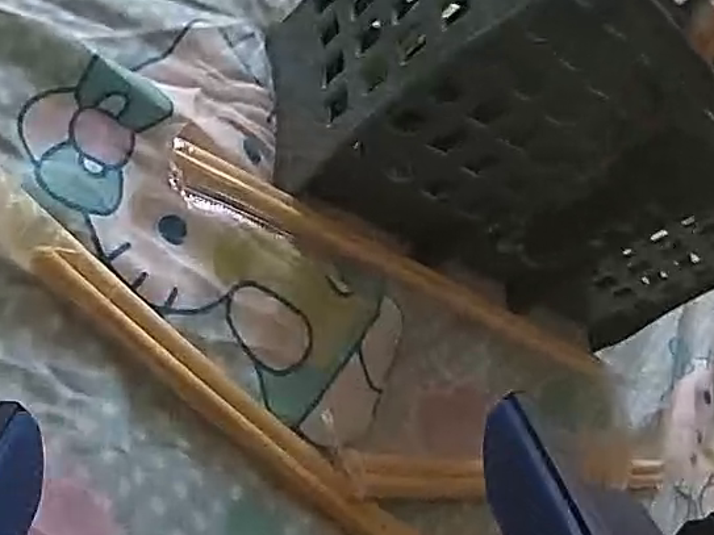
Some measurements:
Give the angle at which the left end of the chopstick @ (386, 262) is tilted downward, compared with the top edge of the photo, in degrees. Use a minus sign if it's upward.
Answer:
-27
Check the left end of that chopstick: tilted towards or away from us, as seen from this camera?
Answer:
towards
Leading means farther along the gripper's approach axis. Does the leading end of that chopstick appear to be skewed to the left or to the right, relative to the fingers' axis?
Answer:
right
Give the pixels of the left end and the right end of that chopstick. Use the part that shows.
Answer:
(170, 154) and (600, 370)
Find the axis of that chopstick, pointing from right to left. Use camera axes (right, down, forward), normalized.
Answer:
[-0.71, -0.34, -0.62]
